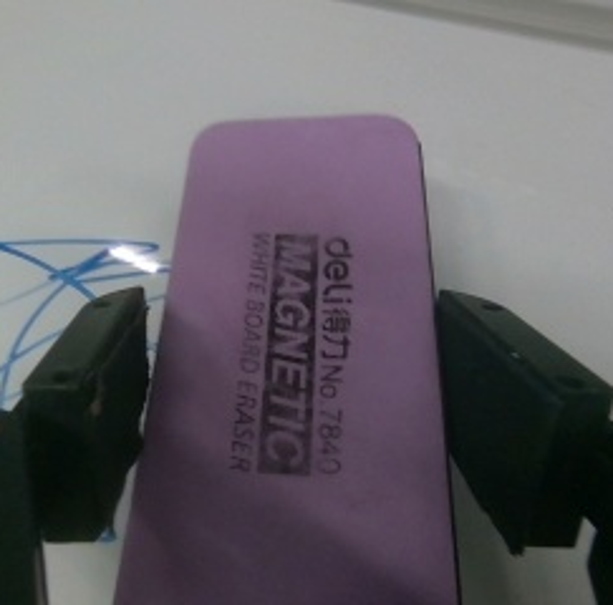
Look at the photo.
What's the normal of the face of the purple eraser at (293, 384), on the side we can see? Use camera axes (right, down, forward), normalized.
(-0.02, -0.40, -0.92)
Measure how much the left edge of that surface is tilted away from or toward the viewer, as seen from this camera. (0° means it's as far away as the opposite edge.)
2 deg away.
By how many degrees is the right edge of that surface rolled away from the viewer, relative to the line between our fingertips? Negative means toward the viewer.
-9
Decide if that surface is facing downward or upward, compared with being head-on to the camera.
Up.
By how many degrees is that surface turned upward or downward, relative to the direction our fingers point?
42 deg up.
